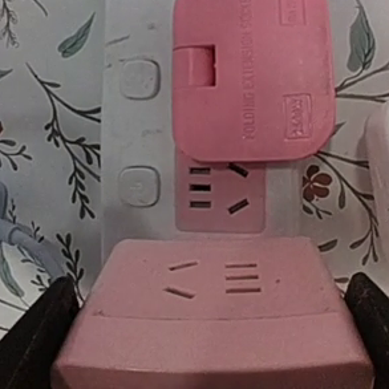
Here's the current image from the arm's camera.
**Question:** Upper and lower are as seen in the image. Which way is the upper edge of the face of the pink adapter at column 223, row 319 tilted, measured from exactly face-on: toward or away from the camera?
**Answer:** away from the camera

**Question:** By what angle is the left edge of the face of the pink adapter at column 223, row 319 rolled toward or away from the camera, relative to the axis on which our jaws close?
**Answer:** away from the camera by 1°

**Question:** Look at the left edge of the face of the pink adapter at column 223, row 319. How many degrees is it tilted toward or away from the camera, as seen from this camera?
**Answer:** away from the camera by 3°

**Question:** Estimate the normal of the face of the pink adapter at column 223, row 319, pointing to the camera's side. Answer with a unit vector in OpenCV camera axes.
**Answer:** (-0.04, -0.95, -0.31)

